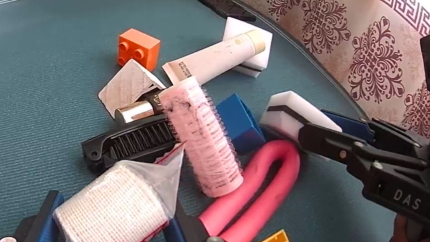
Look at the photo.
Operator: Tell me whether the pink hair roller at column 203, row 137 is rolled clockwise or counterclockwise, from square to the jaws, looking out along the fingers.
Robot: CCW
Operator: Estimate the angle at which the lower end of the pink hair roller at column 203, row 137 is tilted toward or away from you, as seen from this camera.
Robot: 12 deg away
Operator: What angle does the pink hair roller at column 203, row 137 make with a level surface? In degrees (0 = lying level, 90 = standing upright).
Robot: 33 deg
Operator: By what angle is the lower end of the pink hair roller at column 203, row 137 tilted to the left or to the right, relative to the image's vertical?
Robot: 24 deg right
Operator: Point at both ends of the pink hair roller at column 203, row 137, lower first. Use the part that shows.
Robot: column 227, row 193 and column 176, row 83
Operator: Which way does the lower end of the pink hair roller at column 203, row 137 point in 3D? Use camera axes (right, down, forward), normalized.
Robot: [0.42, 0.89, 0.15]
